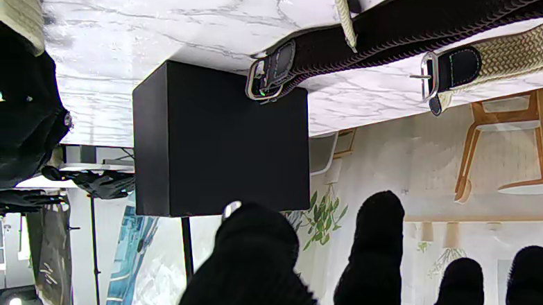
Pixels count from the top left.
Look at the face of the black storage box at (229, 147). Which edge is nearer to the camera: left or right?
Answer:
The left edge
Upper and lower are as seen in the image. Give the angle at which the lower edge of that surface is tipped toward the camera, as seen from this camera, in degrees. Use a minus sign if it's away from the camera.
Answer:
4
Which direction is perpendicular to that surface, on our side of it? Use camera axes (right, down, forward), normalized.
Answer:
[0.44, -0.06, -0.89]
